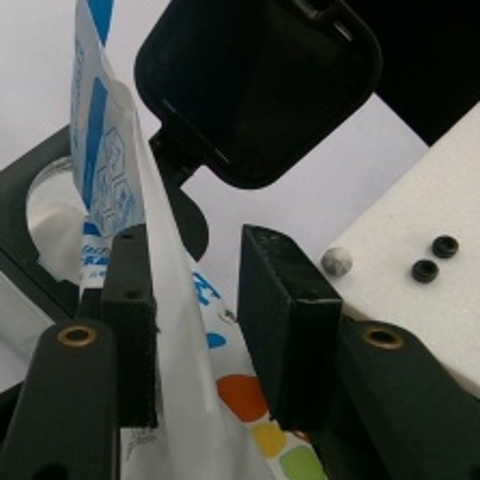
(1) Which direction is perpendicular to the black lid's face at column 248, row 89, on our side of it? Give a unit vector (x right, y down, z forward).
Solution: (-0.32, 0.46, -0.83)
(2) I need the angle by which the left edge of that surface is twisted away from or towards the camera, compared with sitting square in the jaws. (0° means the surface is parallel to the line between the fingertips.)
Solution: 28 degrees away from the camera
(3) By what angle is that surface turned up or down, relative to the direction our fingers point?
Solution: 16 degrees down
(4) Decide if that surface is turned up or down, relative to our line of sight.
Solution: down
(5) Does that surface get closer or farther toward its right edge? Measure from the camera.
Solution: closer
